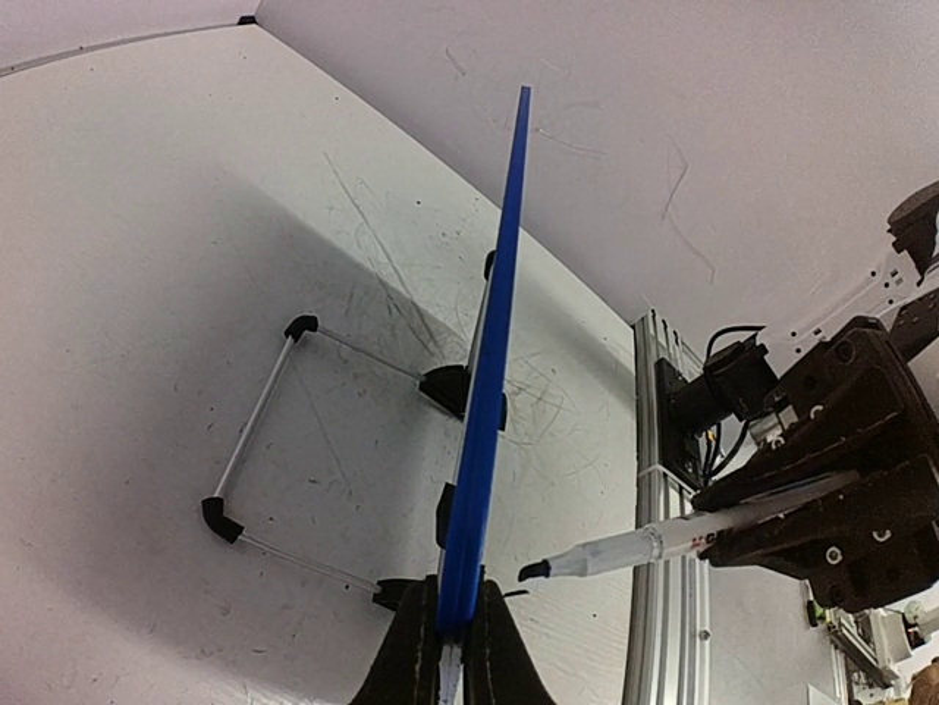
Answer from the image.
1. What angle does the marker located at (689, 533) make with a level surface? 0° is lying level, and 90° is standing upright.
29°
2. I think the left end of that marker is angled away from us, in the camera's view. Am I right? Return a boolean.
False
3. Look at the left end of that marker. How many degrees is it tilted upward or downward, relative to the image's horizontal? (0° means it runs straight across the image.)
Down by 17°
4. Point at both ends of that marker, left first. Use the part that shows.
(517, 575) and (855, 472)
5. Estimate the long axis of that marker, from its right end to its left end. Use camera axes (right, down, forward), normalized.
x=-0.97, y=0.07, z=-0.22
